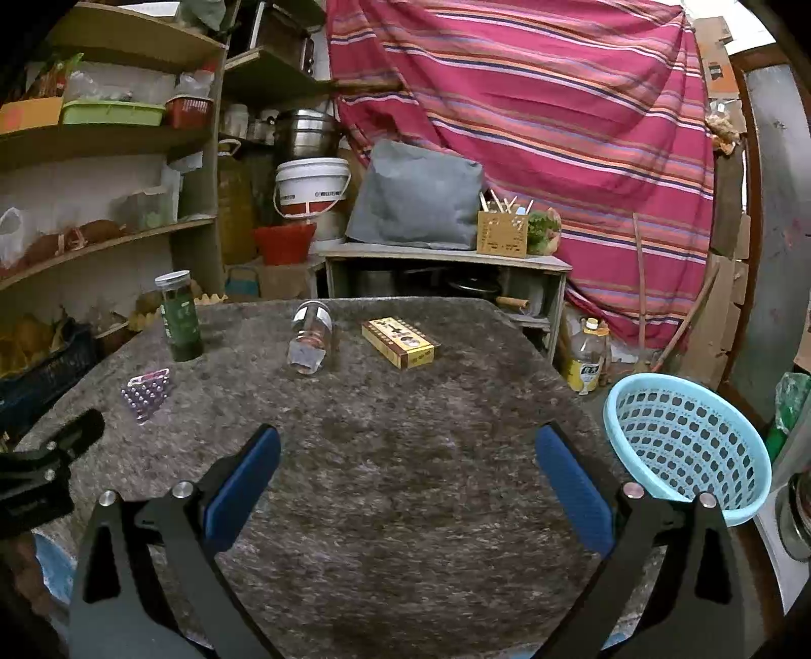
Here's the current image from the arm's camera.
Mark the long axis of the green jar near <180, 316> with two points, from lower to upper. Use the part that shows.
<189, 360> and <174, 271>
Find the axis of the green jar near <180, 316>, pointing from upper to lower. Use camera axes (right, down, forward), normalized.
(-0.01, 0.95, 0.32)
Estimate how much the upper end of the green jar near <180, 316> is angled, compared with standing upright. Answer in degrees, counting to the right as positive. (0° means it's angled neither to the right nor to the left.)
4
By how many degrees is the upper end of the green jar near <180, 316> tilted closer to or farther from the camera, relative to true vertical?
2 degrees farther from the camera
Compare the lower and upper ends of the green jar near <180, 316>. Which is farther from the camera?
the lower end
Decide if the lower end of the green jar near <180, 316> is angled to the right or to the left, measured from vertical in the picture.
to the right
